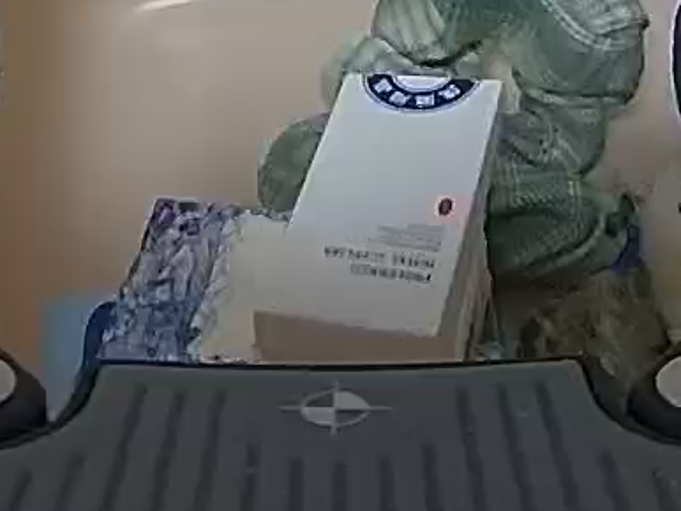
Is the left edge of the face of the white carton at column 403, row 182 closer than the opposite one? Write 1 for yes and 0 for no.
0

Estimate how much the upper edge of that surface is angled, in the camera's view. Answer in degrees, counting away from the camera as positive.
37

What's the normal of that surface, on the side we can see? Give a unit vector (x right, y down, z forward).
(-0.15, -0.55, -0.82)

